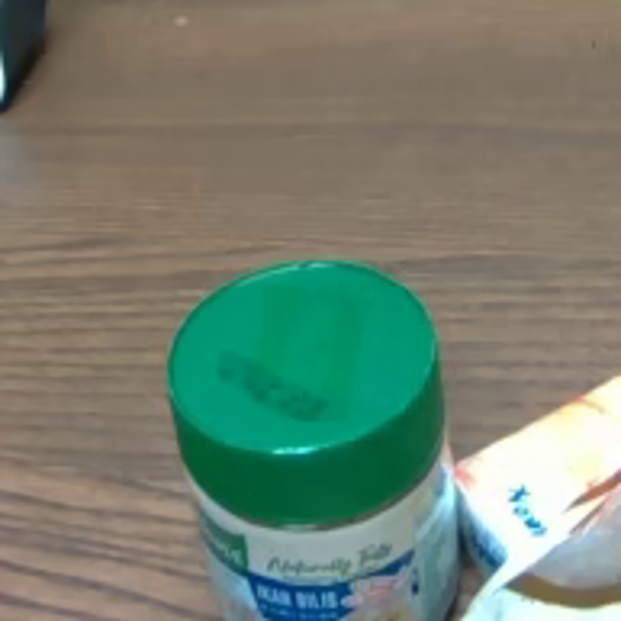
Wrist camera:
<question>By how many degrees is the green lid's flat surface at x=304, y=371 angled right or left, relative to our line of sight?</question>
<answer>left by 13 degrees</answer>
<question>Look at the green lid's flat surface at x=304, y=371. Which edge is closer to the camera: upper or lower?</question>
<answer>the lower edge</answer>
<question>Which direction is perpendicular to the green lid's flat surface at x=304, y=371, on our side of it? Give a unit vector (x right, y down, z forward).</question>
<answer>(-0.15, -0.73, -0.66)</answer>
